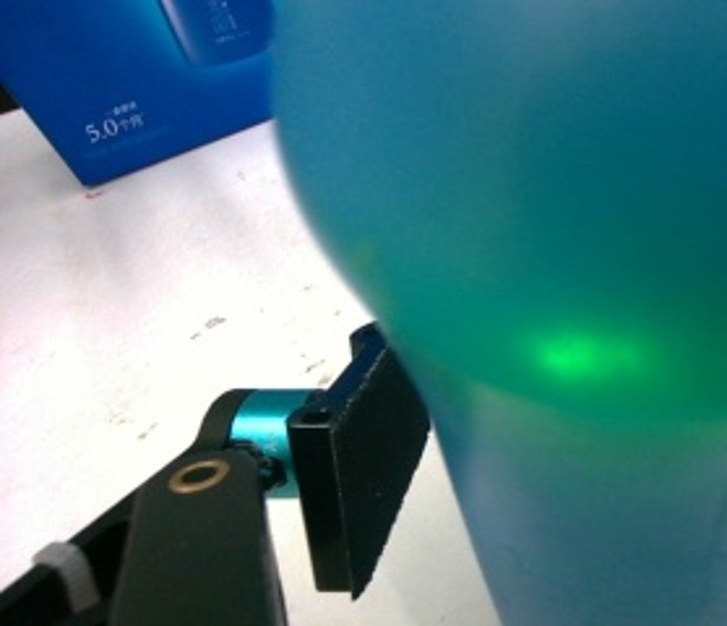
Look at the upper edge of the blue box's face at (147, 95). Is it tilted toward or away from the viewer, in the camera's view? toward
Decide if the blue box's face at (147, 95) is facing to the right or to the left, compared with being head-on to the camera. right
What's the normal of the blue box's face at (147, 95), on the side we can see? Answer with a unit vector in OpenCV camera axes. (0.46, 0.42, -0.78)
